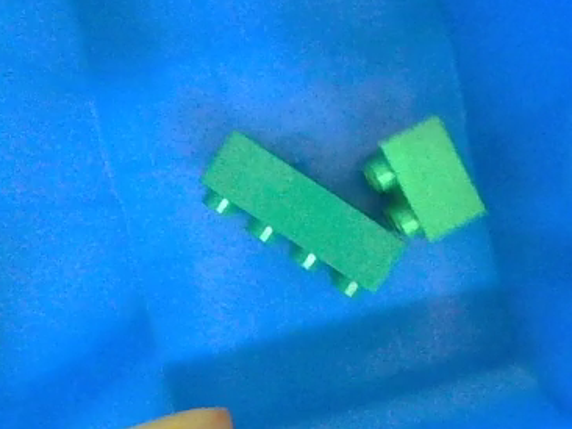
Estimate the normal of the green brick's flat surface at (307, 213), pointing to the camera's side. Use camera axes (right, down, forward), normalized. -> (-0.08, 0.07, -0.99)
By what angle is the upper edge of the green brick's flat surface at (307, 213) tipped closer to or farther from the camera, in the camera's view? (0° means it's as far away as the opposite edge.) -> 4° closer to the camera
